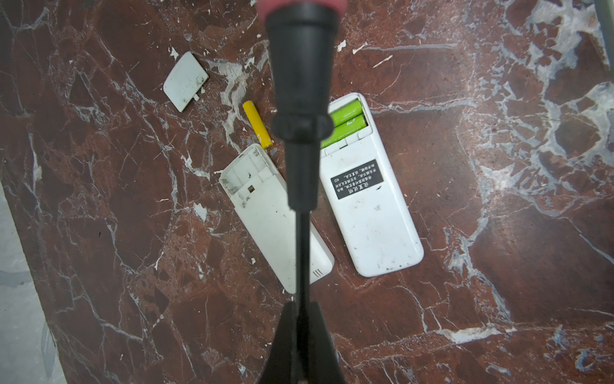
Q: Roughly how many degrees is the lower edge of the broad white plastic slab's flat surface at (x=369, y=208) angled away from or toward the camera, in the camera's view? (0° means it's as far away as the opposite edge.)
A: away from the camera by 11°
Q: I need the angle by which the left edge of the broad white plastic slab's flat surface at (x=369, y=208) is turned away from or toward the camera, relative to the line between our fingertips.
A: away from the camera by 17°
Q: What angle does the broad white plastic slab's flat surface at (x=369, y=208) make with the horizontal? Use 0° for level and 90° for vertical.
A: 0°
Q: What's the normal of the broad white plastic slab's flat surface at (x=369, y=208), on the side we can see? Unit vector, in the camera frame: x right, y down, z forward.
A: x=-0.28, y=0.12, z=-0.95
